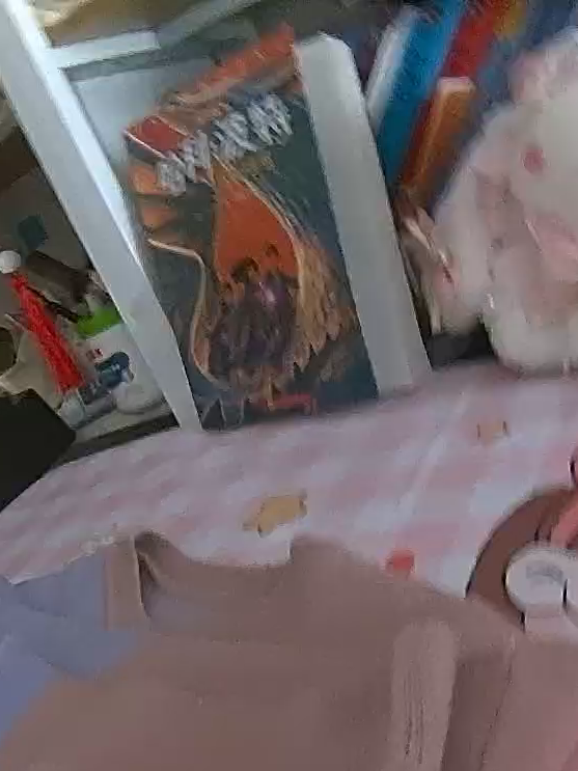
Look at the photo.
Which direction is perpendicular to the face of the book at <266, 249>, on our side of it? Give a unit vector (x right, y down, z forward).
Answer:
x=-0.69, y=0.24, z=-0.68
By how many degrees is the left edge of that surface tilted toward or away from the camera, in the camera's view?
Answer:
Away from the camera by 46°
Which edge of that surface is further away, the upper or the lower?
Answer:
The lower edge
